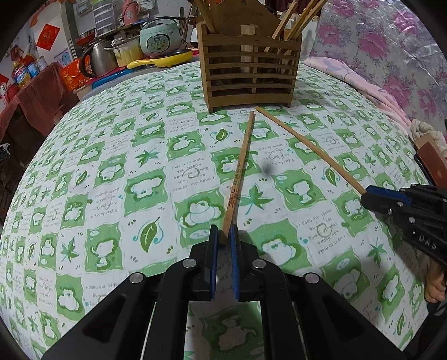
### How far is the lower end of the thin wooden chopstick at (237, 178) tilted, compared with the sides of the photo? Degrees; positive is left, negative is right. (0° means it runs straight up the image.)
13

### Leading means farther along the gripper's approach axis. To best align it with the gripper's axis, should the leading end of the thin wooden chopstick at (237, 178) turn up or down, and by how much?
Turn it down by 39 deg.

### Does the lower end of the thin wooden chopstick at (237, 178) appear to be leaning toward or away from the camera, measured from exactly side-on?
Toward the camera.

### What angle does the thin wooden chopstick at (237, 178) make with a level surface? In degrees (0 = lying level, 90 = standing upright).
1 deg.

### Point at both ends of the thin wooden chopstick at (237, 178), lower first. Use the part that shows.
(221, 245) and (252, 111)

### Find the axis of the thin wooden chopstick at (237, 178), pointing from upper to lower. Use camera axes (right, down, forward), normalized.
x=-0.23, y=0.76, z=-0.61

